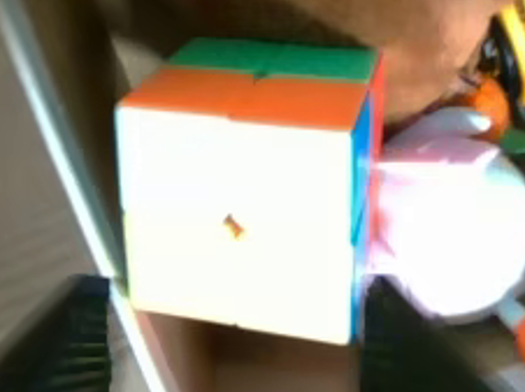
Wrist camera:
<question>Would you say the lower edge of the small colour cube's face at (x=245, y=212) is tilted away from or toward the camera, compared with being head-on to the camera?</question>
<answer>Away from the camera.</answer>
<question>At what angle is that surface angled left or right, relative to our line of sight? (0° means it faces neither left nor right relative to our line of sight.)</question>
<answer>14 degrees left.</answer>
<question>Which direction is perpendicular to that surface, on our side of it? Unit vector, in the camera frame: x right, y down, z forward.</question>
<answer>(-0.19, 0.44, -0.88)</answer>
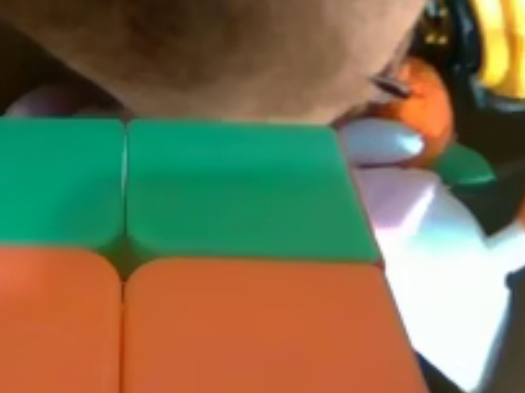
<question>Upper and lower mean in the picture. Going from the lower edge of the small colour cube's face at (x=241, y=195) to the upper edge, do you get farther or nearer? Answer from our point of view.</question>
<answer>Farther.</answer>
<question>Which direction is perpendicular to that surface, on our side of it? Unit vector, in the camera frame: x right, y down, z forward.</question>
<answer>(0.15, -0.77, -0.62)</answer>
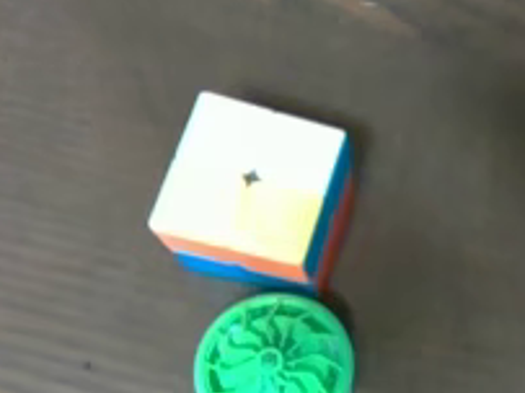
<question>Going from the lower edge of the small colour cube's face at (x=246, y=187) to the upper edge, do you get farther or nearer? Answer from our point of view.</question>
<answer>Farther.</answer>
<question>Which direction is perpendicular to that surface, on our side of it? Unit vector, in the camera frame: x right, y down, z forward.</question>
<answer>(-0.14, -0.31, -0.94)</answer>
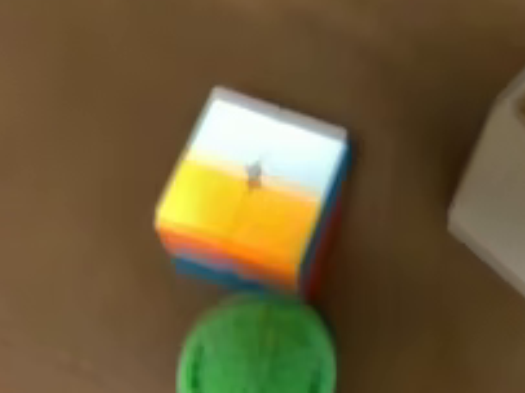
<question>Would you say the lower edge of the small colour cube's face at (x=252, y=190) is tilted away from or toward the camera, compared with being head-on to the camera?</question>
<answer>Toward the camera.</answer>
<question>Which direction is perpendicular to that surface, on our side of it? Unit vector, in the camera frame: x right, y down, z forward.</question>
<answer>(-0.06, -0.33, -0.94)</answer>
